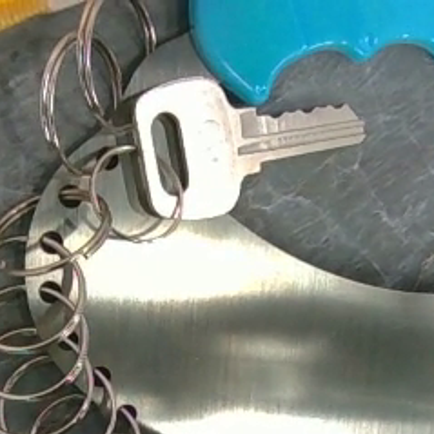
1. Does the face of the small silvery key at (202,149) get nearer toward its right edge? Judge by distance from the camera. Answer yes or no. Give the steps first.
Normal (right, down, forward): (0.41, 0.02, -0.91)
Result: no
